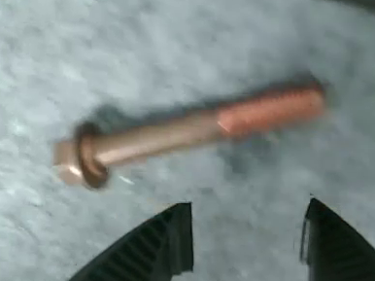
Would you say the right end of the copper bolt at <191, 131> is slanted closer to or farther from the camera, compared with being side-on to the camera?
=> closer
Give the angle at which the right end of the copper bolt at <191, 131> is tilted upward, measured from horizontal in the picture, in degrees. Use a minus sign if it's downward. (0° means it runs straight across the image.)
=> 14
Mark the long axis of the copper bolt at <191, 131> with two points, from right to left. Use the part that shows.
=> <324, 98> and <54, 164>
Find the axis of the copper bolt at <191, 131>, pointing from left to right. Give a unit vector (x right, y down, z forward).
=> (0.90, -0.22, -0.37)
